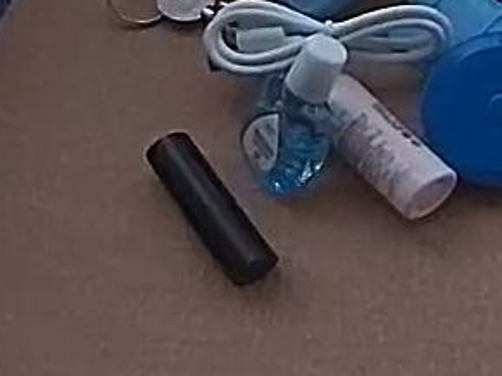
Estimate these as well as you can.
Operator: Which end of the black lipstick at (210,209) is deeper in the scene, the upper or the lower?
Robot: Upper
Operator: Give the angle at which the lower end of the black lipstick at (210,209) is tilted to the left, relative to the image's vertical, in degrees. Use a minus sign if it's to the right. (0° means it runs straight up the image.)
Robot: -35
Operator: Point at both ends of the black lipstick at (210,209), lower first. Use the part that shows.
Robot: (263,281) and (159,136)
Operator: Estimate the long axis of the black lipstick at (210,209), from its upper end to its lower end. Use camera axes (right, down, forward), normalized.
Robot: [0.53, 0.77, -0.35]
